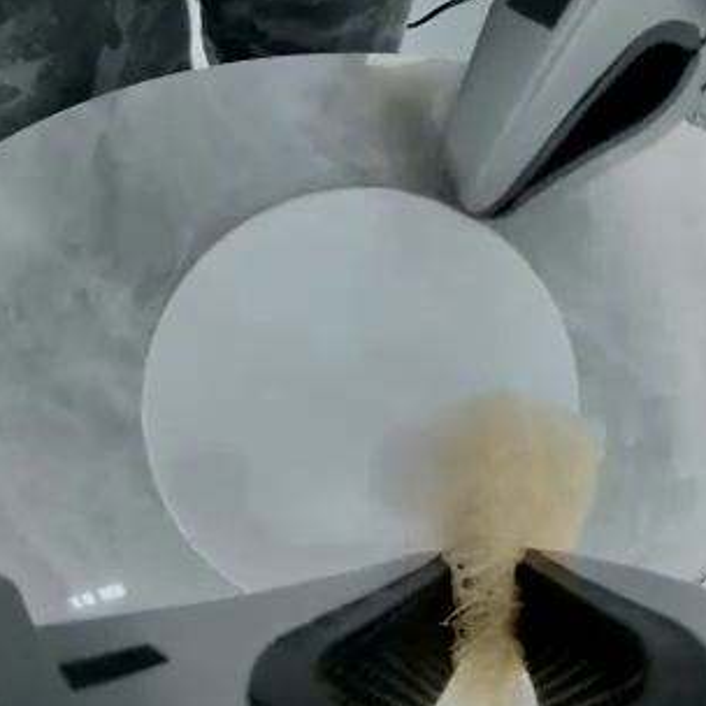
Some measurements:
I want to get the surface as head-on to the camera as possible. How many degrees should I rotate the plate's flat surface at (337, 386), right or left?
0 deg
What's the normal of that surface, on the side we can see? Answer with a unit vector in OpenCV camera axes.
x=0.04, y=-0.04, z=-1.00
